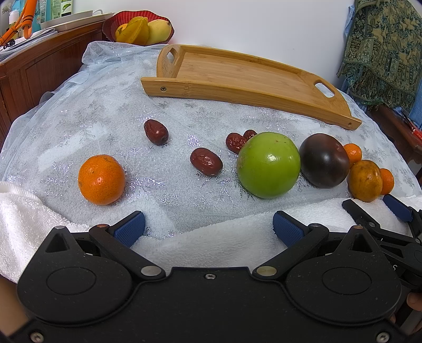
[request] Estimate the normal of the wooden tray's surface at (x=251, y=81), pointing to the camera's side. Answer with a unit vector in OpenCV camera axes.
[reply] [0.16, -0.69, -0.71]
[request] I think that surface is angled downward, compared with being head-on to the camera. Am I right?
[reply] no
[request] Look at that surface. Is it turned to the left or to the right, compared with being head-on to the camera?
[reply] right
